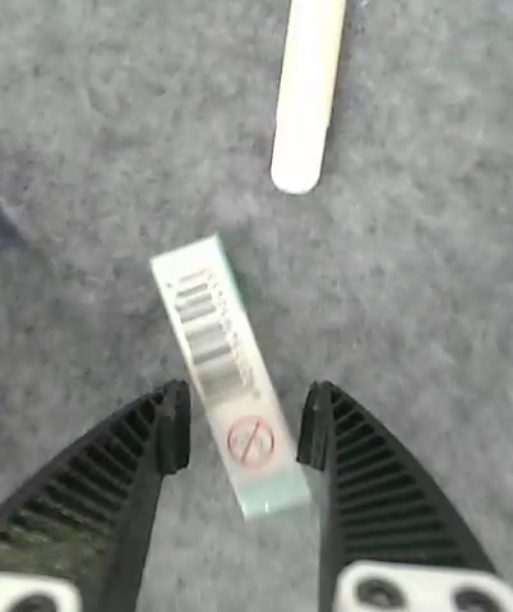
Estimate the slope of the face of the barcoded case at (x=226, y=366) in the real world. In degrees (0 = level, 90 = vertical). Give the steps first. Normal (right, down, forward): [-0.01, 0.03, -1.00]
Up: [0.02, 0.02, -1.00]
Result: 2°.
